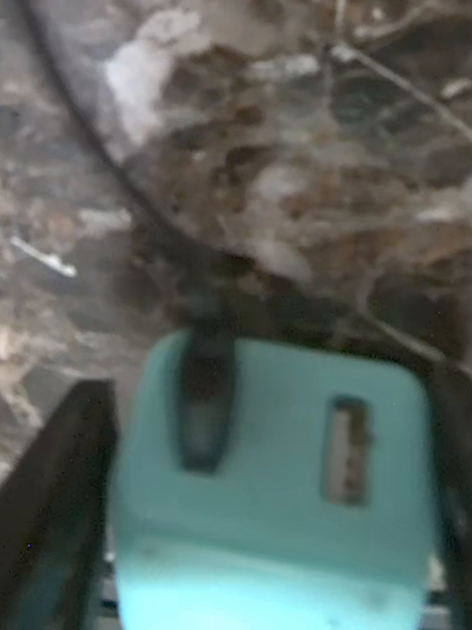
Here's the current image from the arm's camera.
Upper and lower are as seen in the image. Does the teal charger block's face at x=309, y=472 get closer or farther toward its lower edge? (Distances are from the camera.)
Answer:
closer
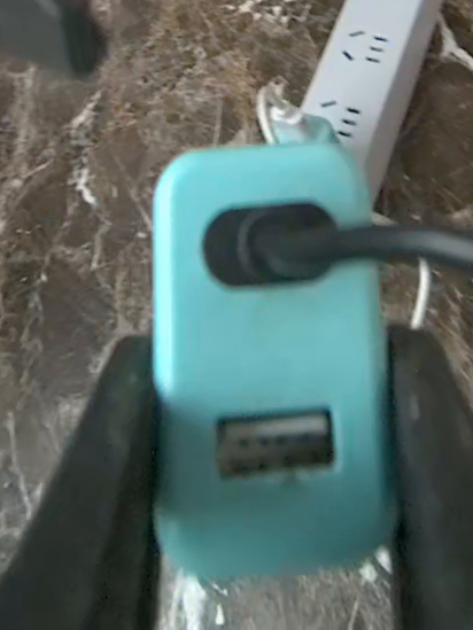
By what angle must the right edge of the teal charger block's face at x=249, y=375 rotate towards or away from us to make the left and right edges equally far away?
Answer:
turn it 2 deg away from us
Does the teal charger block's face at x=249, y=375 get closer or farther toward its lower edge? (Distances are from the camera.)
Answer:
farther
